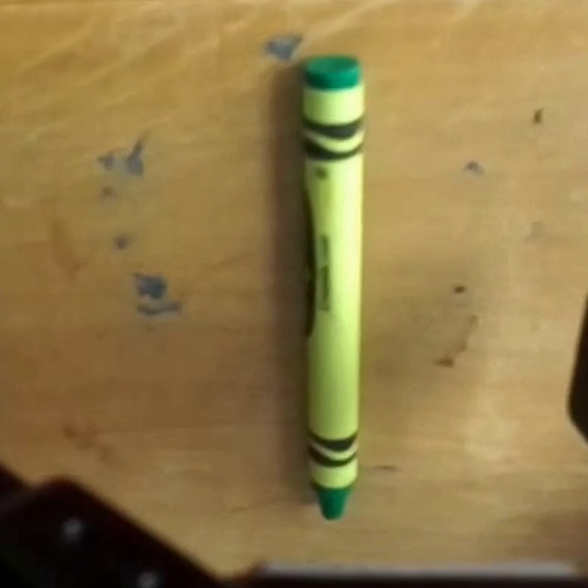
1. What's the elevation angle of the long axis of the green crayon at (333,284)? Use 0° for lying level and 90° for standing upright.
1 degree
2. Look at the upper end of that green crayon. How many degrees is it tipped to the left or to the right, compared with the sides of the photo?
0 degrees
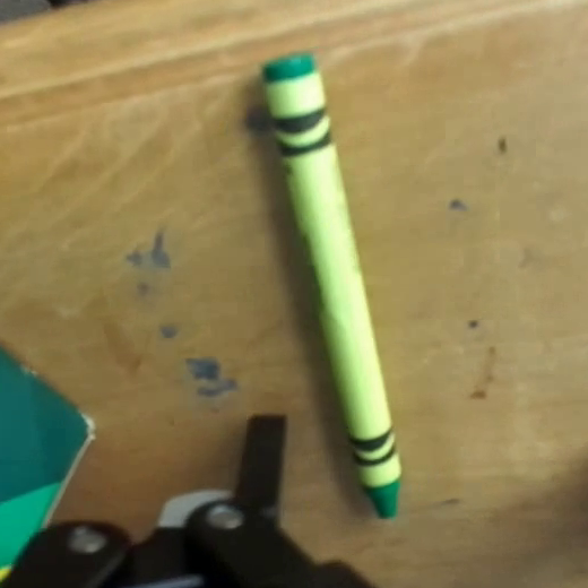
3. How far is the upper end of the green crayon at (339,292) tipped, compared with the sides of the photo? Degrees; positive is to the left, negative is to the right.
13
